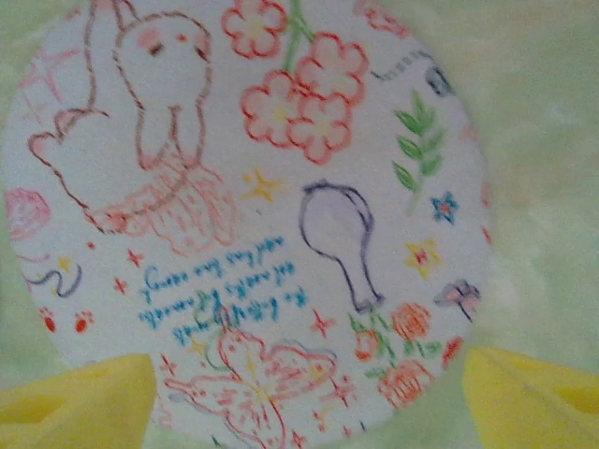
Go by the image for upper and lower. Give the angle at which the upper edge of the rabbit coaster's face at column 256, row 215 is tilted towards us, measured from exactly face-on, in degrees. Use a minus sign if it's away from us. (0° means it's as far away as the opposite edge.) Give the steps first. Normal (right, down, forward): (-0.05, 0.24, -0.97)
Result: 13
